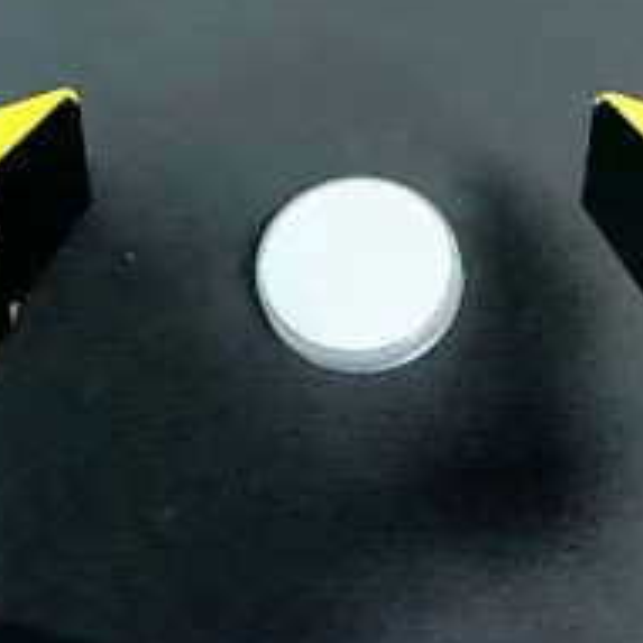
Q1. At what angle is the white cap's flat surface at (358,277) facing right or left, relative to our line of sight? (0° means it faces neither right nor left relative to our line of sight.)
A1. Left by 6 degrees.

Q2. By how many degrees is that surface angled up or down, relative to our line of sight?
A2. Up by 17 degrees.

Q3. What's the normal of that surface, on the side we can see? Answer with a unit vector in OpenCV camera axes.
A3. x=-0.15, y=-0.24, z=-0.96

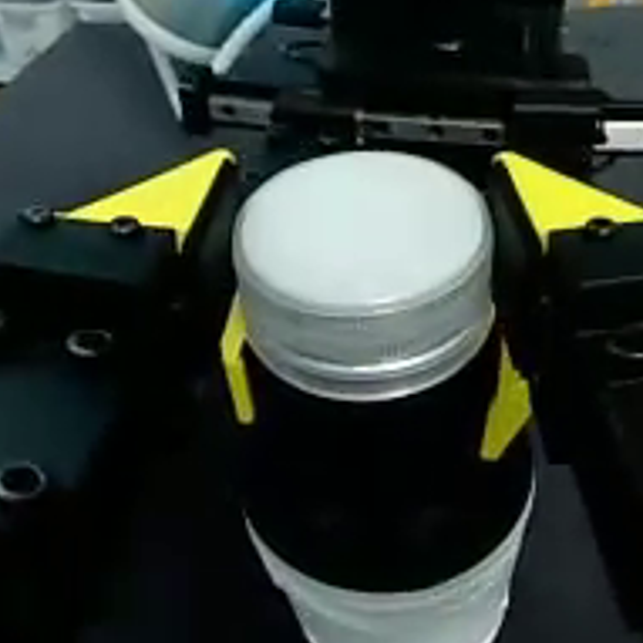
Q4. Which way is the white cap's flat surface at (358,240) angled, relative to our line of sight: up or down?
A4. Up.

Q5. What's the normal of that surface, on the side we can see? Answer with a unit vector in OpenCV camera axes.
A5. x=-0.06, y=-0.64, z=-0.76

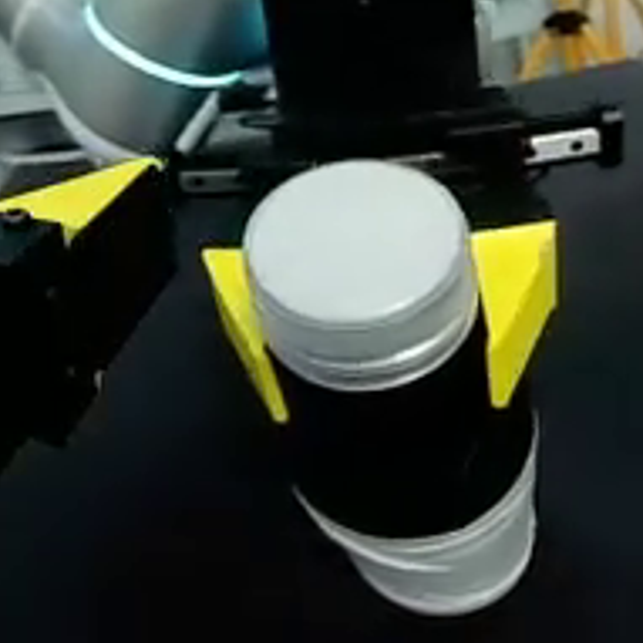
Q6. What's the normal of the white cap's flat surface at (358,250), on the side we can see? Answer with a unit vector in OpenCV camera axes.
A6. x=-0.17, y=-0.55, z=-0.82

